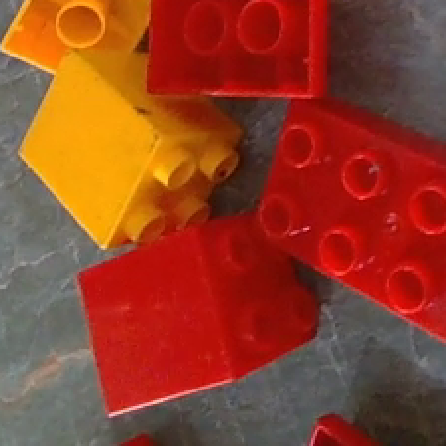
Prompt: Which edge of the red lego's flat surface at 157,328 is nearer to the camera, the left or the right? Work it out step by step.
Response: Normal (right, down, forward): [-0.61, 0.13, -0.78]
Result: right

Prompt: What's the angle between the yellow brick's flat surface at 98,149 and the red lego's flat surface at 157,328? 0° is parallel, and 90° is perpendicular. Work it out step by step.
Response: Normal (right, down, forward): [-0.61, 0.13, -0.78]
Other normal: [-0.61, 0.13, -0.78]
Result: 0 degrees

